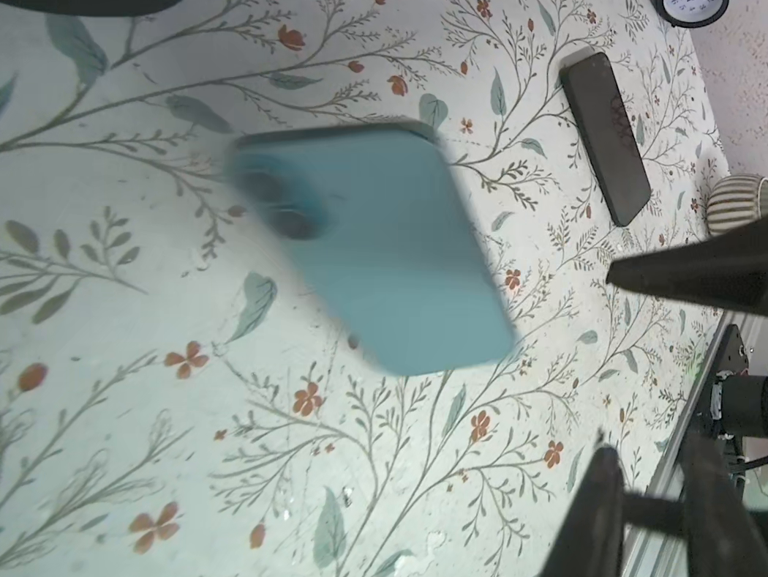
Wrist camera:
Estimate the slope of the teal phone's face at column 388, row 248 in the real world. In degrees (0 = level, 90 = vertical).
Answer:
68°
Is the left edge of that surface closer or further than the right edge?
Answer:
further
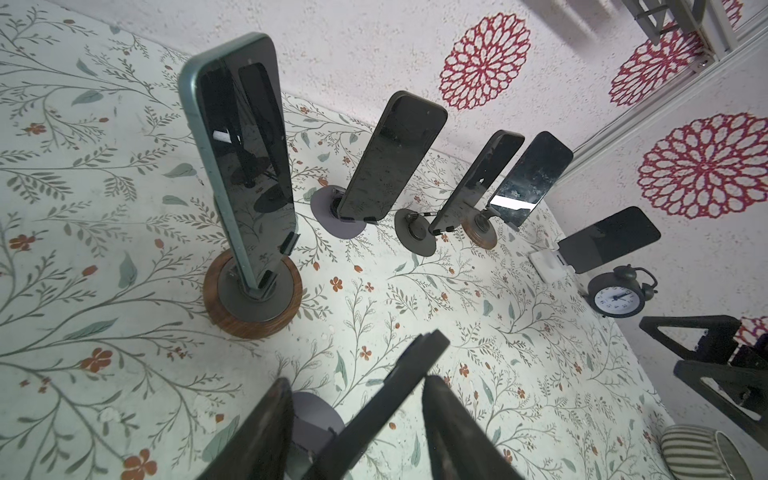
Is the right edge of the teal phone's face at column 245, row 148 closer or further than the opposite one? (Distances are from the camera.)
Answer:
further
